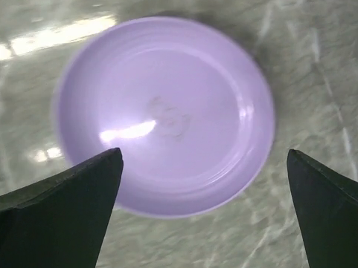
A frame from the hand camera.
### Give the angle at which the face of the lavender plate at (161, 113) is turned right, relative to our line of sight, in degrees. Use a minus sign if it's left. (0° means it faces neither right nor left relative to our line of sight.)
-9

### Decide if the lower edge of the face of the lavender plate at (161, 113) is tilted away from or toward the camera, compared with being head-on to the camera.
Away.

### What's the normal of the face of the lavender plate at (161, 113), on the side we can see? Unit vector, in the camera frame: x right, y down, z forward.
[-0.10, 0.45, -0.89]

